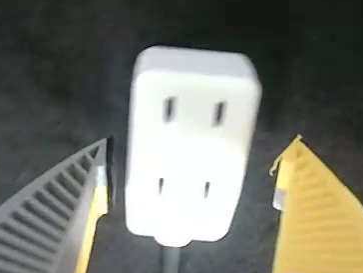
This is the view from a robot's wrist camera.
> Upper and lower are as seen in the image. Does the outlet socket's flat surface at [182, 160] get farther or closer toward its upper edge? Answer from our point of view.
closer
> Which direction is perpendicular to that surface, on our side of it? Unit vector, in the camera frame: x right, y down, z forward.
[-0.02, 0.52, -0.85]
